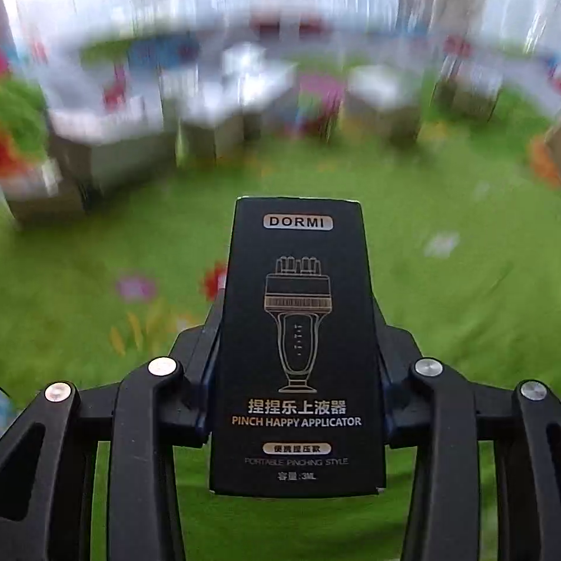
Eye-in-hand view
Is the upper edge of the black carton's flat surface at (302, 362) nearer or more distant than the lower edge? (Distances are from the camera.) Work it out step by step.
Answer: Normal (right, down, forward): x=0.03, y=-0.45, z=-0.89
Result: more distant
